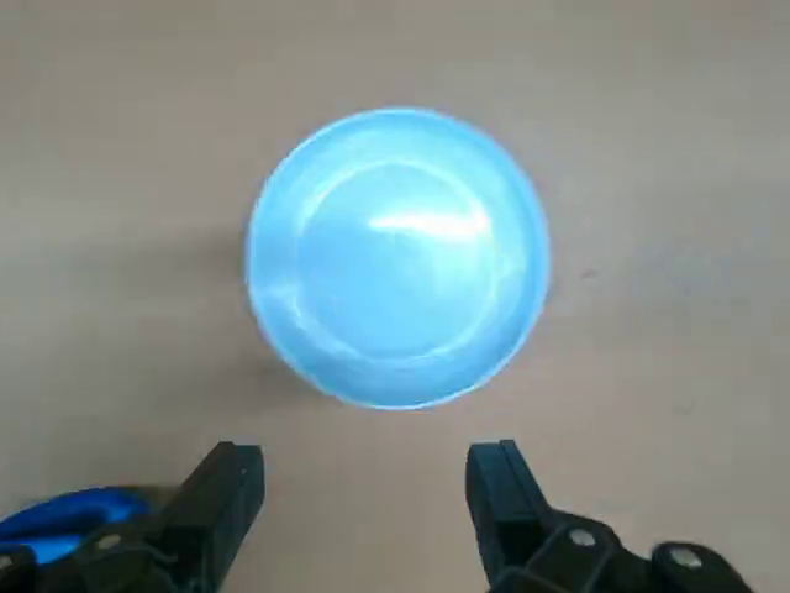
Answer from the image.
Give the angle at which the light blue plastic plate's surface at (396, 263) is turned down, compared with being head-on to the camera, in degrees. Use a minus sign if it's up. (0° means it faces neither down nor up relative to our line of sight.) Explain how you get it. Normal (right, down, forward): [0.07, 0.13, -0.99]
Result: 4
